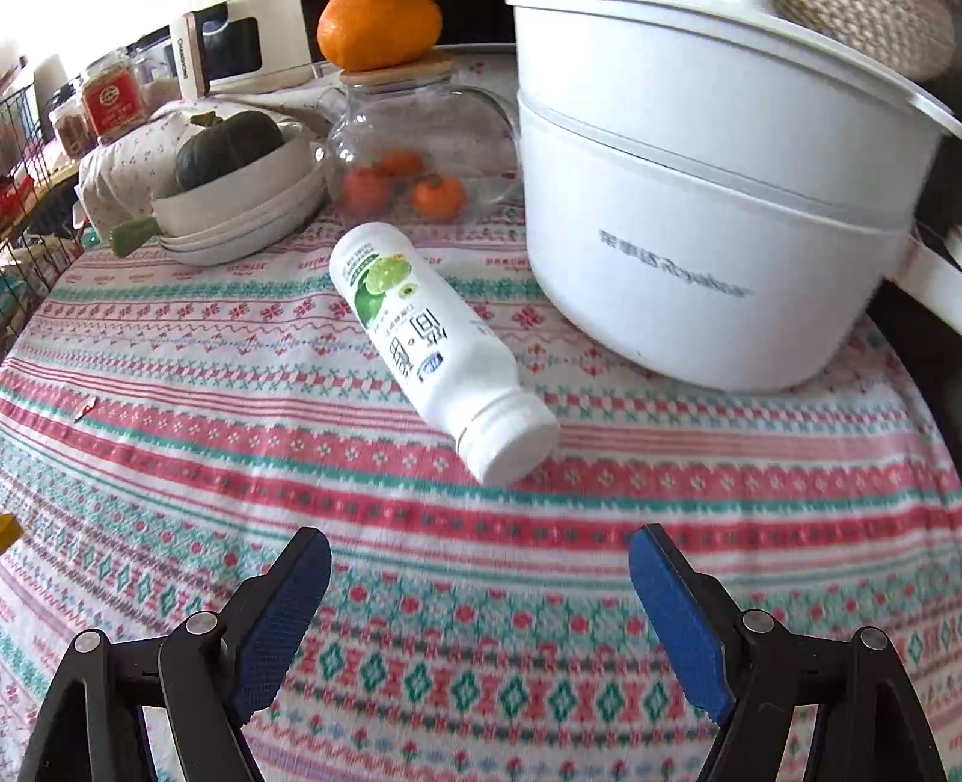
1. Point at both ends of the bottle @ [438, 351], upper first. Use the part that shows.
[348, 231] and [529, 472]
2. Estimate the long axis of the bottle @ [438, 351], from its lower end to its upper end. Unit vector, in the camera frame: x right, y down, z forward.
x=-0.54, y=-0.70, z=0.47
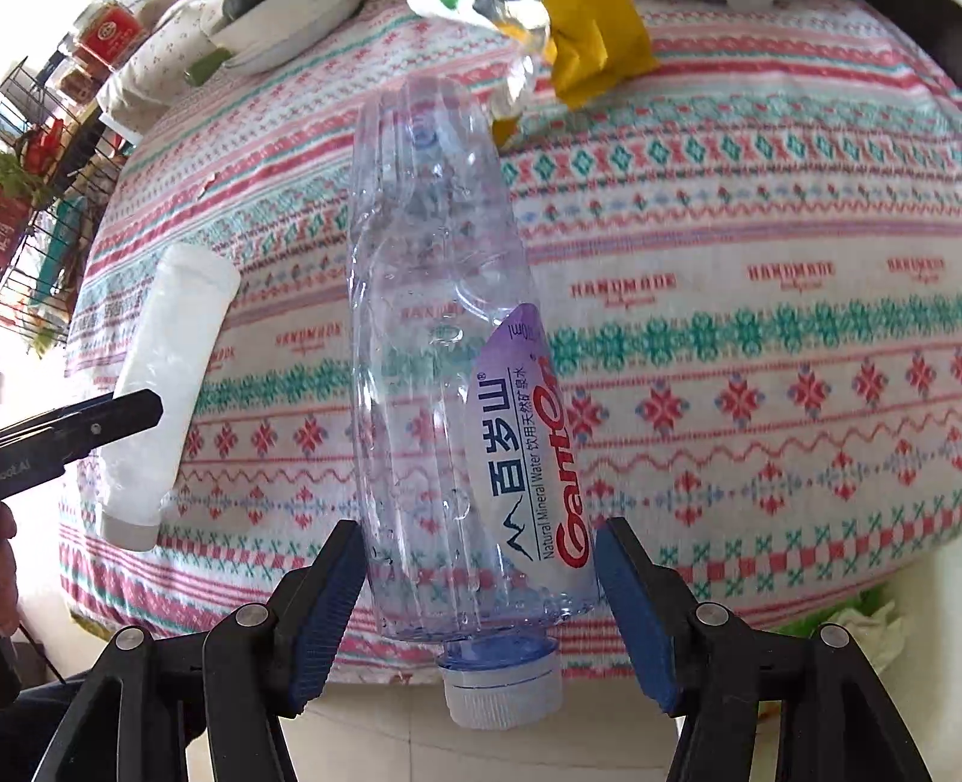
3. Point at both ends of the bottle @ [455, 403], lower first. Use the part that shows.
[508, 727] and [412, 77]
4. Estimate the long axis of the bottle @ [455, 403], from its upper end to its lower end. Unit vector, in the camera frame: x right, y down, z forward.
x=0.16, y=0.95, z=-0.27
